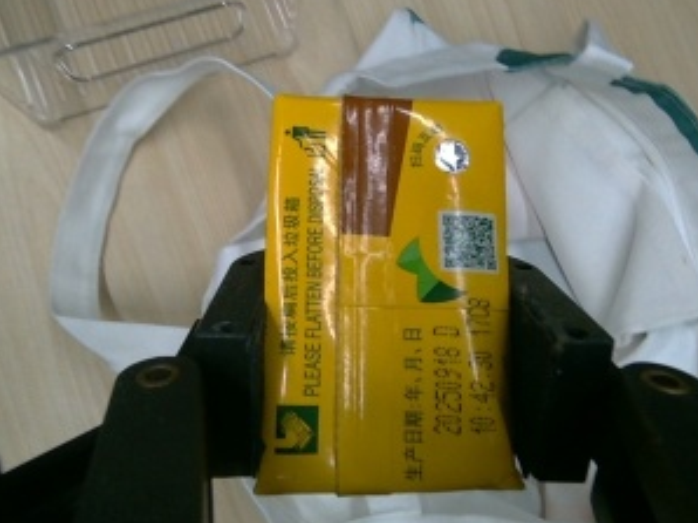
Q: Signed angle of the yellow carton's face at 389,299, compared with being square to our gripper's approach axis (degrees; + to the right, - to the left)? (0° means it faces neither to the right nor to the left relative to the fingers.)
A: -1
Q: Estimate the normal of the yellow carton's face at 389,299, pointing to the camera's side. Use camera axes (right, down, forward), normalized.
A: (0.03, -0.11, -0.99)
